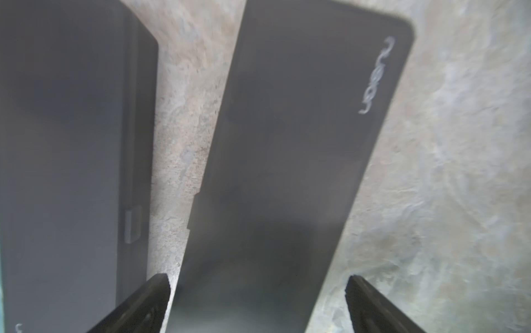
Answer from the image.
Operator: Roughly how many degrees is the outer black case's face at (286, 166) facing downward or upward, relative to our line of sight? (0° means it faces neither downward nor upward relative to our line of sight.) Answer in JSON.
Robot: {"direction": "down", "degrees": 6}
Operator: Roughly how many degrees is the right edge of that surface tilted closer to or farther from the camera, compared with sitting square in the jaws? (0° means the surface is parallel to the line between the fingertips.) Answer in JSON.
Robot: {"direction": "closer", "degrees": 2}
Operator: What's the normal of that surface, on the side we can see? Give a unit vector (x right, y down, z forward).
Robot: (0.00, 0.10, -0.99)
